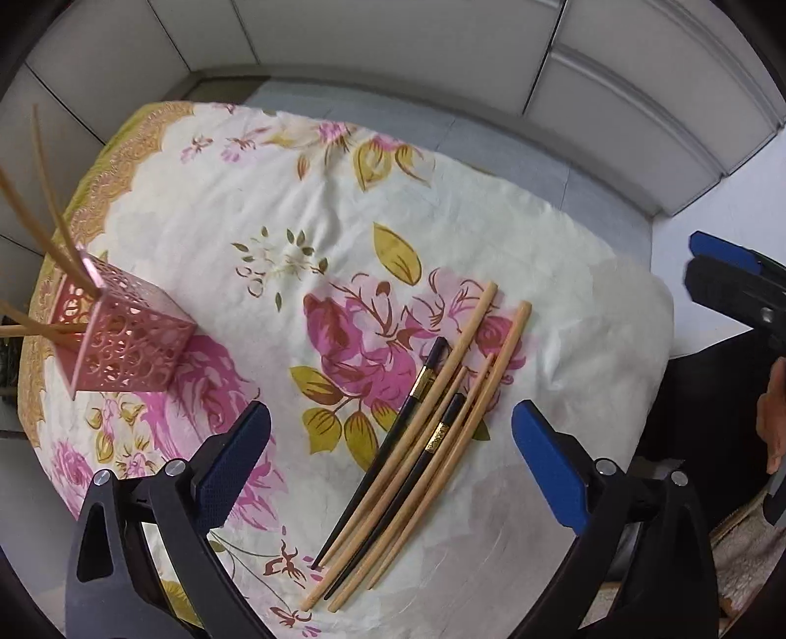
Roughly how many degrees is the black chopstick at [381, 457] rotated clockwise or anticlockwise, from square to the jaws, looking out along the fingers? clockwise by 30 deg
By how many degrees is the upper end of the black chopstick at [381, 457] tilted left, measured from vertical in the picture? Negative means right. -30
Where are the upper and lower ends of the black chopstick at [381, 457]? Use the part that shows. [445, 338] and [311, 568]
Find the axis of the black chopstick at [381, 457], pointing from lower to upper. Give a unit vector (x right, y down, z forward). (0.47, -0.87, 0.13)
